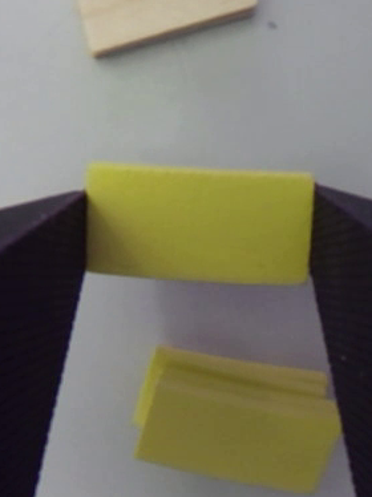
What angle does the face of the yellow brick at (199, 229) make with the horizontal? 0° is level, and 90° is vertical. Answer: 1 degree.
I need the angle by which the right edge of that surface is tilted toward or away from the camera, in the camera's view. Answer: 3 degrees toward.
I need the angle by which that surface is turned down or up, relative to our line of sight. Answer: 12 degrees down.
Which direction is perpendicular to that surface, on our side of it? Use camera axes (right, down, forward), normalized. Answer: [-0.07, 0.23, -0.97]
